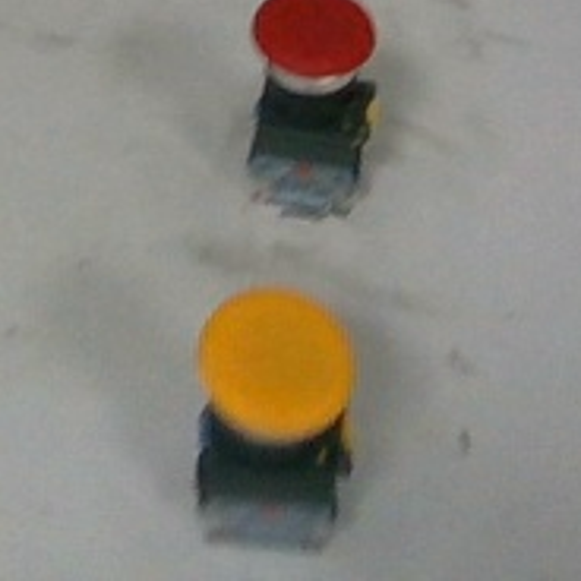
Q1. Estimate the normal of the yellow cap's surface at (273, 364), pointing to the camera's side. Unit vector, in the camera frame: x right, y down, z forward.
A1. (0.01, -0.50, -0.87)

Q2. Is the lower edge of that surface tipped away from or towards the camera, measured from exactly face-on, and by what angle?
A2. 27° towards

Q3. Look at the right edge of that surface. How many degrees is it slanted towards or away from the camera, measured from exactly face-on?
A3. 0°

